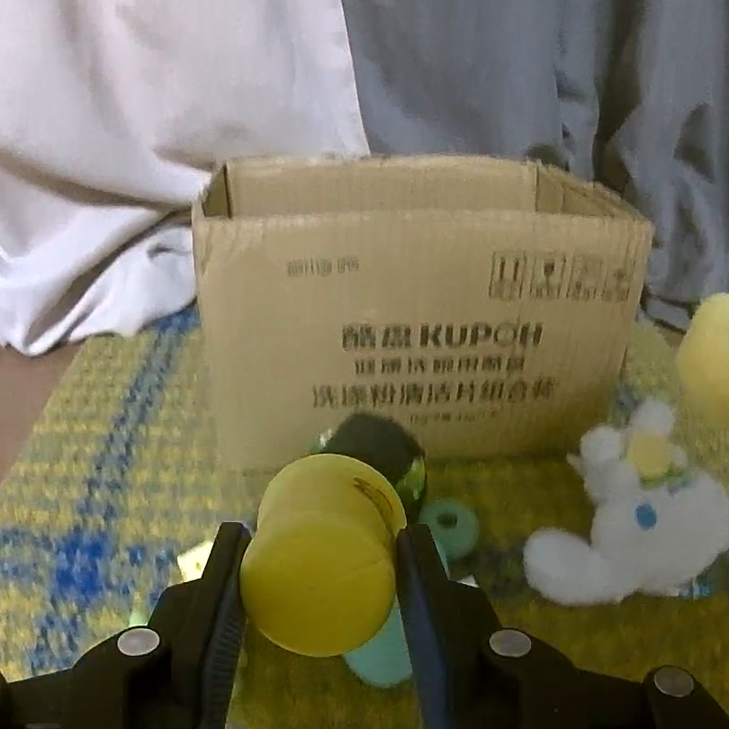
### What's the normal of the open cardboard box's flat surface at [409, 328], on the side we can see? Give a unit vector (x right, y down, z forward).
x=0.11, y=0.55, z=-0.83

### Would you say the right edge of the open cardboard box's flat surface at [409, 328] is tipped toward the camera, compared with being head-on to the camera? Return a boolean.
false

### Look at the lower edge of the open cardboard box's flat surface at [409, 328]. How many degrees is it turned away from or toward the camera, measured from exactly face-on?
away from the camera by 30°

